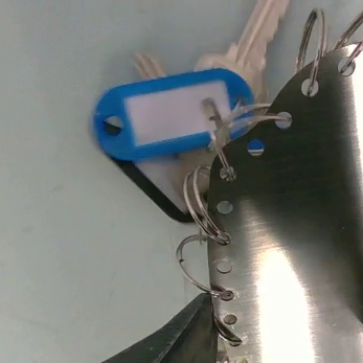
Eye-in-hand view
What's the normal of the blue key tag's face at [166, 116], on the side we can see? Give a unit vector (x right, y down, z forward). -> [-0.07, 0.19, -0.98]
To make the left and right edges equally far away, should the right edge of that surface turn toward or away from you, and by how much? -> turn it away from me by 6 deg
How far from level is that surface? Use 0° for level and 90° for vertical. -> 3 deg
